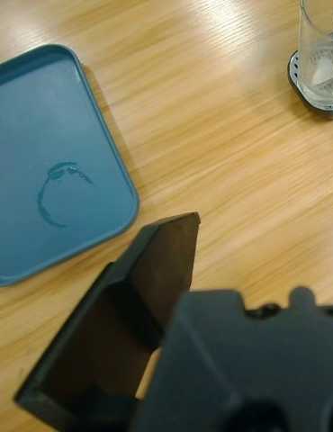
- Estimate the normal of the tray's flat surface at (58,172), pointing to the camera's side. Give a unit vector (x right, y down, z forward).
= [-0.34, -0.21, -0.92]
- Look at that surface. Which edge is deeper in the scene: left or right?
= left
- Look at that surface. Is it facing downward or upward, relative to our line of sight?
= up
